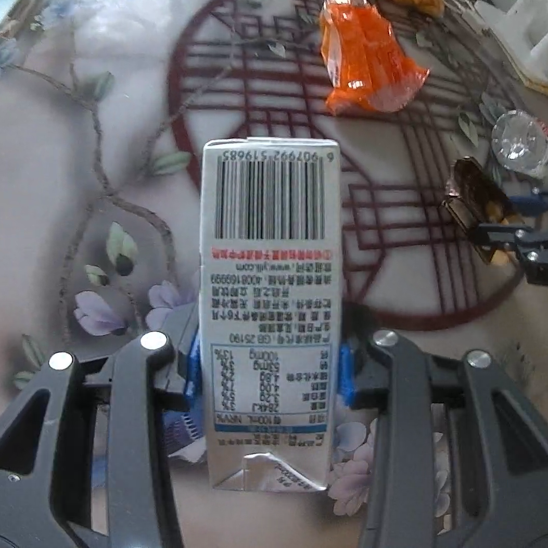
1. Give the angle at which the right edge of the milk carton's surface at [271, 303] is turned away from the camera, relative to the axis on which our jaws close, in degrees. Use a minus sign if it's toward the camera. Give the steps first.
Normal (right, down, forward): [0.02, 0.16, -0.99]
Line between the fingertips: [1.00, 0.00, 0.02]
Result: 0
